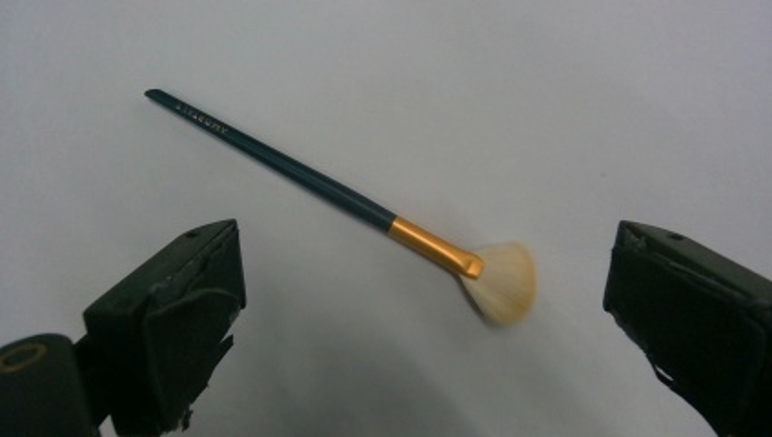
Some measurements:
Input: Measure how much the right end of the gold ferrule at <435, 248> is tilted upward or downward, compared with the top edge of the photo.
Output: Down by 28°
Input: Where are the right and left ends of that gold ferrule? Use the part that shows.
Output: <481, 273> and <391, 224>
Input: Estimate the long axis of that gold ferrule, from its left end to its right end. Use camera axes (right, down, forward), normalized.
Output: (0.87, 0.47, -0.10)
